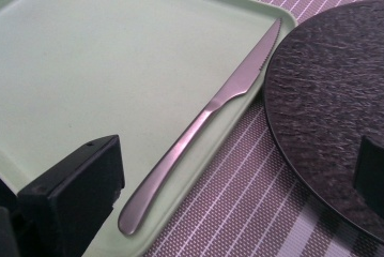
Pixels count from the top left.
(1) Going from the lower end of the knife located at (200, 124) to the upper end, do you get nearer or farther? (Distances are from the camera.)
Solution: Farther.
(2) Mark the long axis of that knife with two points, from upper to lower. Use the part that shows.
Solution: (285, 25) and (113, 225)
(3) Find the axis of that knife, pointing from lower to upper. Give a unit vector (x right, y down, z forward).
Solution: [0.63, -0.73, 0.26]
